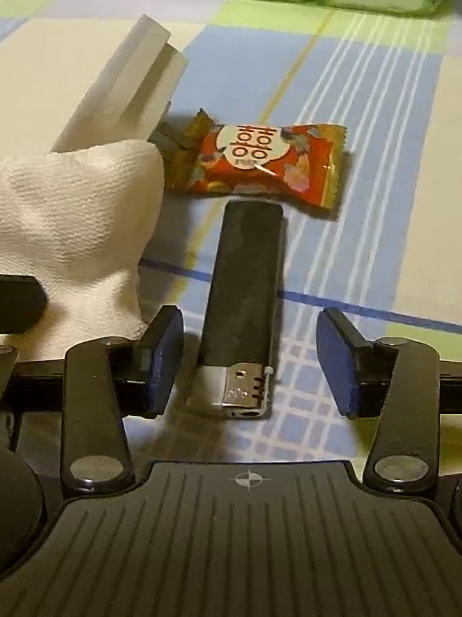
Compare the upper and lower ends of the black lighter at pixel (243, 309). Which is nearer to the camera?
Lower
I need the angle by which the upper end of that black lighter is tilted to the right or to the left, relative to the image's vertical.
8 degrees right
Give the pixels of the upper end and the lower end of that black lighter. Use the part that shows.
(258, 200) and (228, 418)
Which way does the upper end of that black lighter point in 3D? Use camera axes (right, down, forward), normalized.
(0.13, -0.87, 0.47)
